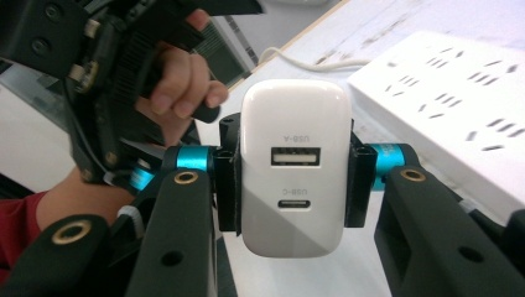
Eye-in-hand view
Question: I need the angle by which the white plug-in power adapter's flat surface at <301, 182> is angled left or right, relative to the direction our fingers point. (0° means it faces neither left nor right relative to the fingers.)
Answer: 2° left

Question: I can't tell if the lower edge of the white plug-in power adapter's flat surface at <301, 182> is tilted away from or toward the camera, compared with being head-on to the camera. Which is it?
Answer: away

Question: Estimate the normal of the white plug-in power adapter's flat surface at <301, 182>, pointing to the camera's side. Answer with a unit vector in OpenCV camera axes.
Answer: [-0.02, 0.23, -0.97]

